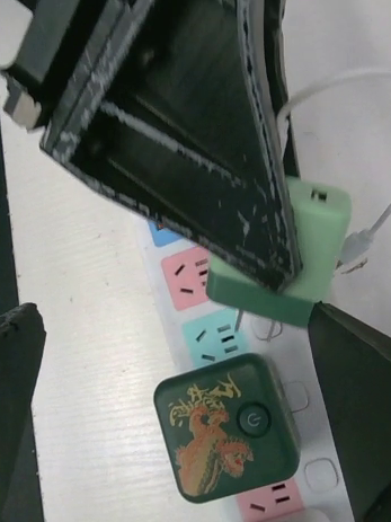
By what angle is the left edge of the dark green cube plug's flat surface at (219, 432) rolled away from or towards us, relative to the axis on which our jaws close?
away by 12°
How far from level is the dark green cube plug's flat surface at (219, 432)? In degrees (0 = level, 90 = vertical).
2°
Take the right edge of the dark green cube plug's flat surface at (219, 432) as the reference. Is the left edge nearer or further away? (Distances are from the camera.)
further away
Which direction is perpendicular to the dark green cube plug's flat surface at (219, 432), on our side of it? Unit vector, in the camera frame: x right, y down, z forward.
(-0.19, -0.20, -0.96)
